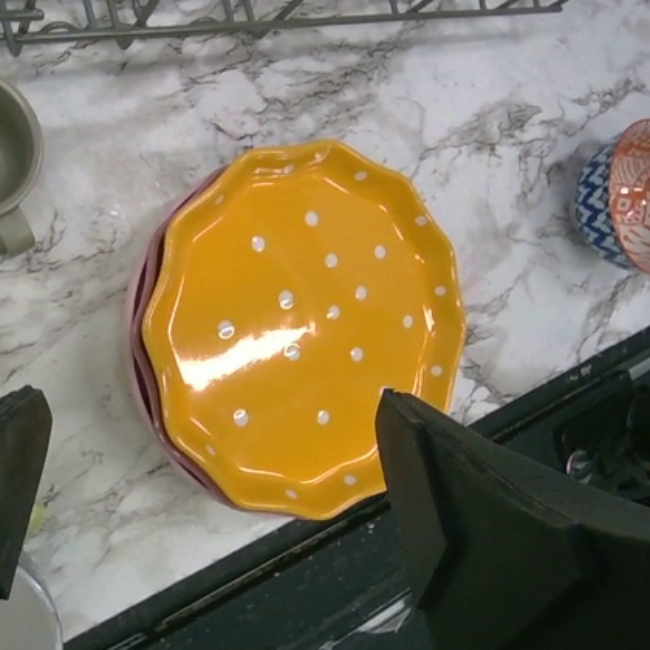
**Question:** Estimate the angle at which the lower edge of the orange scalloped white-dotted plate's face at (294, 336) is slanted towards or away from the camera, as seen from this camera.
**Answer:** 2° away

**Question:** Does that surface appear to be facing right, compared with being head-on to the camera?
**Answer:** yes

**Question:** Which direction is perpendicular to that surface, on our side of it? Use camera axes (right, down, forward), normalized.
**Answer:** (0.57, 0.02, -0.82)

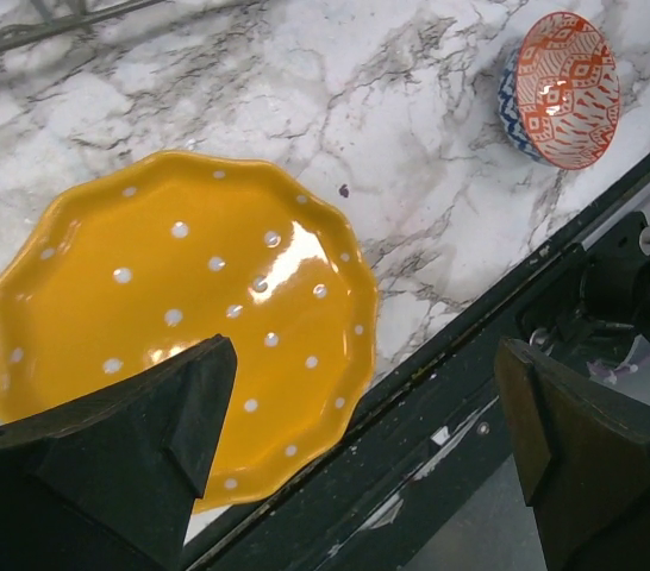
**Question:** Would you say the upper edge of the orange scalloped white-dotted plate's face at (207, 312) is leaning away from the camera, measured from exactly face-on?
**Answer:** no

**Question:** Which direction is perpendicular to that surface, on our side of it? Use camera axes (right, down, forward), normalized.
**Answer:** (0.38, 0.11, -0.92)

